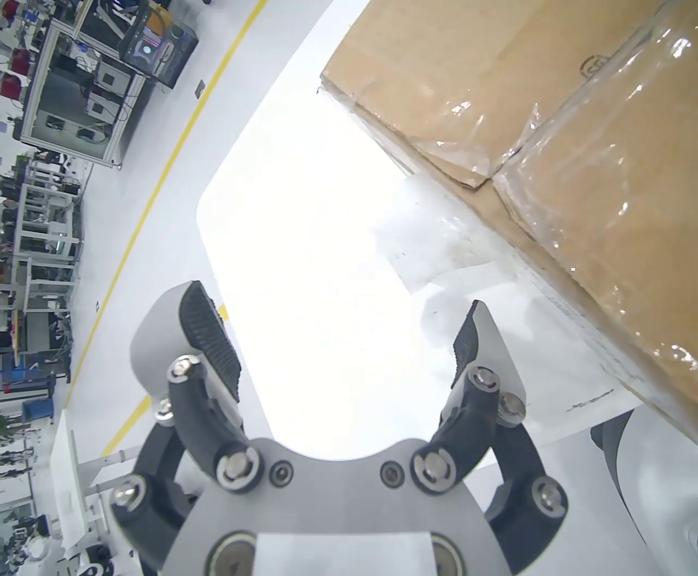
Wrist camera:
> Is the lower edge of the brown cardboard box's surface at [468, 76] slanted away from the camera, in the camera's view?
no
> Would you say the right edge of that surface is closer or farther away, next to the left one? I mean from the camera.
closer
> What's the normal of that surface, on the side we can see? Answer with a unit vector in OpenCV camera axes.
[-0.55, -0.10, -0.83]
